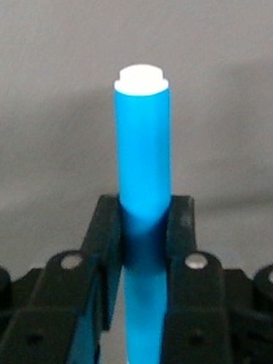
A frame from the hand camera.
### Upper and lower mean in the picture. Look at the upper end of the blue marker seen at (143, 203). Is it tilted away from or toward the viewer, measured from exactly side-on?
toward

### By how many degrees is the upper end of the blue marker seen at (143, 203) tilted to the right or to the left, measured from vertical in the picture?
1 deg left

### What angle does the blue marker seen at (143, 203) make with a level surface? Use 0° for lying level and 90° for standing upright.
8 deg

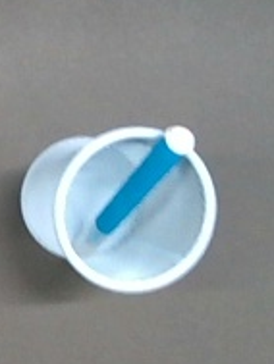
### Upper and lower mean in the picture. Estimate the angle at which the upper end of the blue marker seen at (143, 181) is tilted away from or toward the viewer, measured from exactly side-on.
46 deg toward

